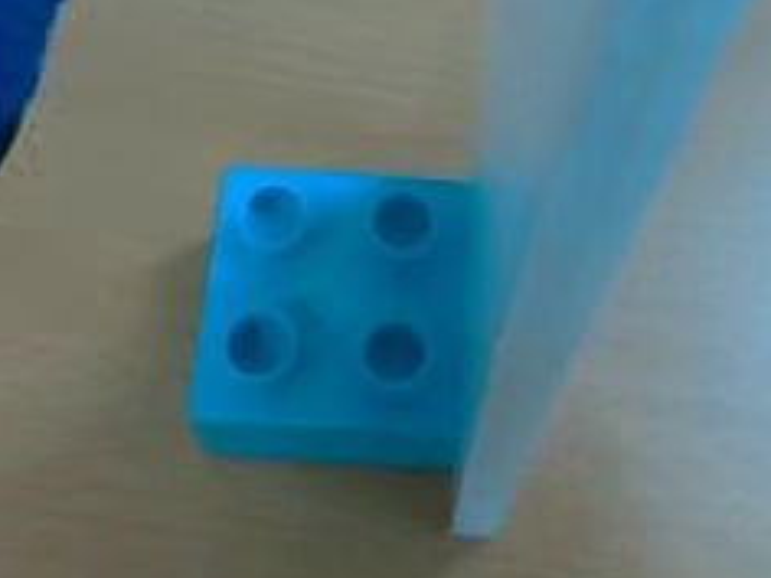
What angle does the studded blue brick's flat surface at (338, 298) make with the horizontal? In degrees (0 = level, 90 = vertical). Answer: 1 degree
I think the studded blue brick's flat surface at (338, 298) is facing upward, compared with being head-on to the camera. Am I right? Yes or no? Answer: yes
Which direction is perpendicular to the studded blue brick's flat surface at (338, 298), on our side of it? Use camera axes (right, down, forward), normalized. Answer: [0.03, -0.26, -0.96]
